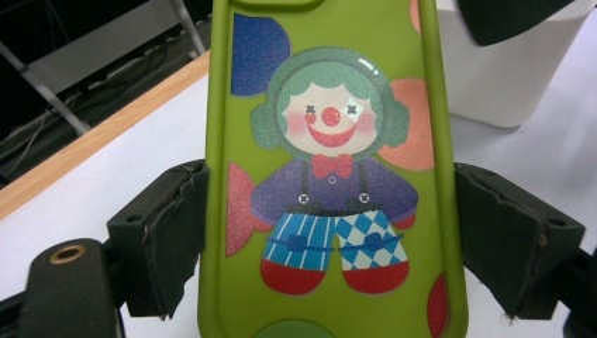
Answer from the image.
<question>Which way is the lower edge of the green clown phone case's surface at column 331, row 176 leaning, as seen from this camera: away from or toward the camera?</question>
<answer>toward</answer>
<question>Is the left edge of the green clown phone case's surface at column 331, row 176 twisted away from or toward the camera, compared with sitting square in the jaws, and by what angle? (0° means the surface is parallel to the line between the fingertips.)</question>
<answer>0 deg</answer>
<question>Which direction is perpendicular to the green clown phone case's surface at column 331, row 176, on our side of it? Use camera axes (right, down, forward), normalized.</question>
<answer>[0.01, -0.17, -0.99]</answer>
